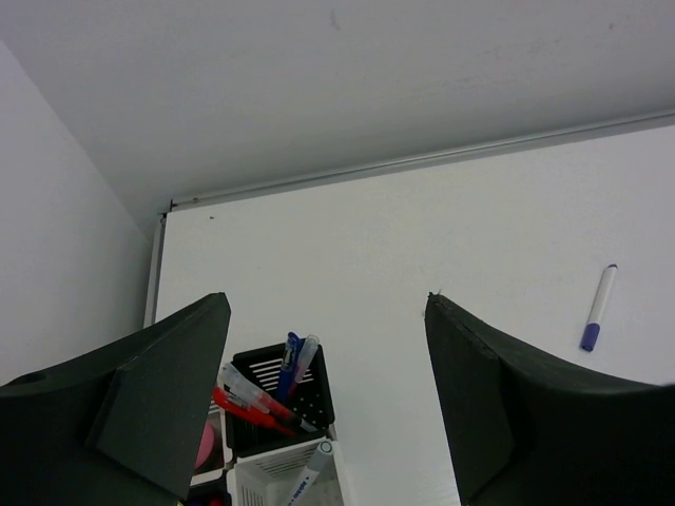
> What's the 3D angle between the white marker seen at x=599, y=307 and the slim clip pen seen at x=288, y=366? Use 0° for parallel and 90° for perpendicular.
52°
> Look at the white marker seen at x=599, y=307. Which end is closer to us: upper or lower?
lower
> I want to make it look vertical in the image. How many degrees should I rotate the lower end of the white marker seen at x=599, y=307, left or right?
turn it right by 17°
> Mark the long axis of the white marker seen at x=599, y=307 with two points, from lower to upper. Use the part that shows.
x=585, y=350 and x=612, y=263
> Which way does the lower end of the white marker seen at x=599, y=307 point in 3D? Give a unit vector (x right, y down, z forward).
x=-0.54, y=0.68, z=-0.49
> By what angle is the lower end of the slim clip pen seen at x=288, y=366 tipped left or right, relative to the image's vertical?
left by 13°
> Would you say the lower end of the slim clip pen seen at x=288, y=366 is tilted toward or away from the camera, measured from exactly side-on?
away
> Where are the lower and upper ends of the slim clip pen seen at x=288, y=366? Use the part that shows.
x=280, y=401 and x=296, y=333
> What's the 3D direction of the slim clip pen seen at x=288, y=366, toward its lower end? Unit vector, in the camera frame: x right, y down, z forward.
x=-0.23, y=0.93, z=0.29
